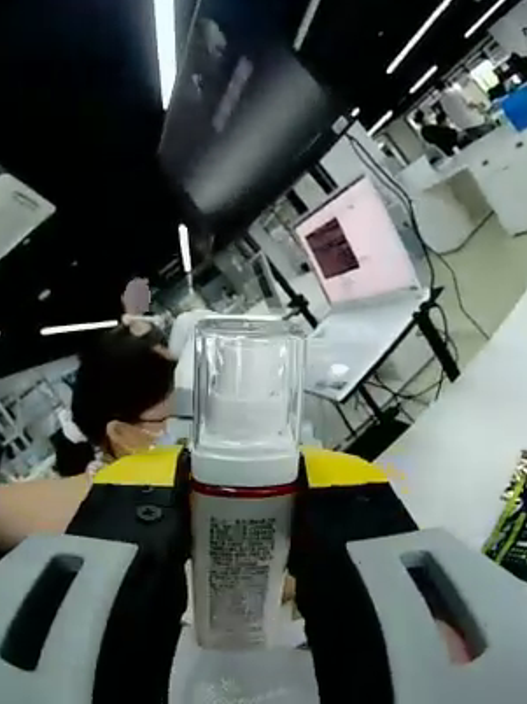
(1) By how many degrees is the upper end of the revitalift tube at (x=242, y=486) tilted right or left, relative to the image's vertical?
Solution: right by 4 deg
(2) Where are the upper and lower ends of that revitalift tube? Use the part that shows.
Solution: (x=253, y=317) and (x=229, y=649)
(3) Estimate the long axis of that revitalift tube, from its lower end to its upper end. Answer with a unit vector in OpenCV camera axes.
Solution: (0.06, -1.00, -0.06)
